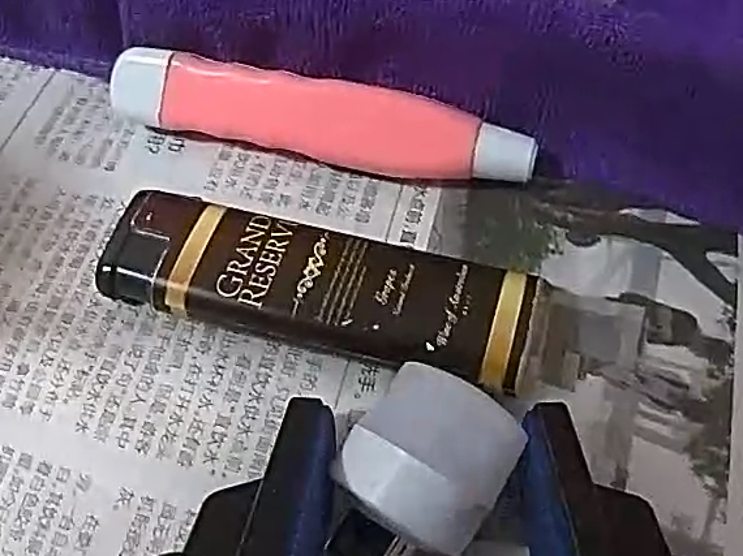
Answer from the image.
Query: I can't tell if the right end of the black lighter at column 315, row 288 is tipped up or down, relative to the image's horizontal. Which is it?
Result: down
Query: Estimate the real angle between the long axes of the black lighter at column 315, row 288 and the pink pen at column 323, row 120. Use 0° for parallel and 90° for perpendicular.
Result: 1°
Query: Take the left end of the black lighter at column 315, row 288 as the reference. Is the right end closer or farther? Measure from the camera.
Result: closer
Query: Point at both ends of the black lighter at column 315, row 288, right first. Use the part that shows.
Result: column 529, row 339 and column 103, row 233
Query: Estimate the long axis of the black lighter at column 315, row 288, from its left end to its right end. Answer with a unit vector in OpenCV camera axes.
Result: [0.96, 0.23, -0.16]
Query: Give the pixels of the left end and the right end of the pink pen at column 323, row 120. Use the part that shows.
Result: column 109, row 79 and column 538, row 166
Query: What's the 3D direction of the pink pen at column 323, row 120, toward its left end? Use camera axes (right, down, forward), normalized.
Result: [-0.96, -0.23, 0.15]
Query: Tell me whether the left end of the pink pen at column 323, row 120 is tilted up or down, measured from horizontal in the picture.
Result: up
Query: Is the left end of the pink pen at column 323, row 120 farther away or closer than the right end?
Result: farther away
